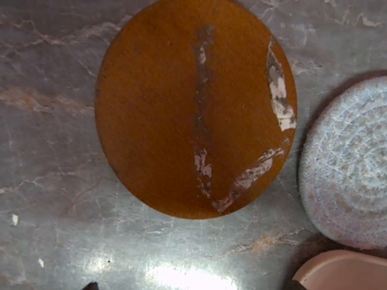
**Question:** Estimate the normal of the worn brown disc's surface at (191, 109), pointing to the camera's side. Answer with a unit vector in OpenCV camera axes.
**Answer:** (0.09, 0.03, -1.00)

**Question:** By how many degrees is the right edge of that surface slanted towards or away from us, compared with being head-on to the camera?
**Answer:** away from us by 5 degrees

